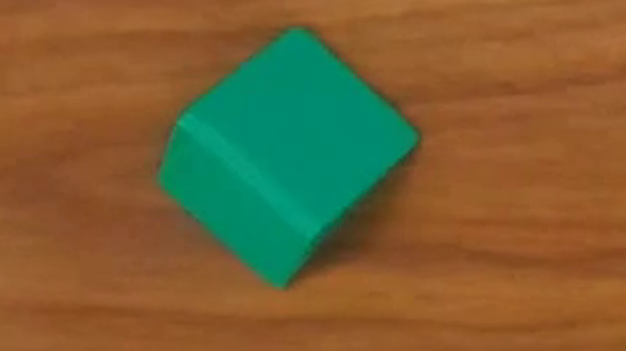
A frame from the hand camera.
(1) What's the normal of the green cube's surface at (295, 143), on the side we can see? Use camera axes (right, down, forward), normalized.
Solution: (0.19, -0.36, -0.91)
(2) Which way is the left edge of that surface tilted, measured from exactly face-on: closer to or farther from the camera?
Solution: closer
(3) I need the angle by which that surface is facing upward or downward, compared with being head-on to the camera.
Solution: up by 23 degrees
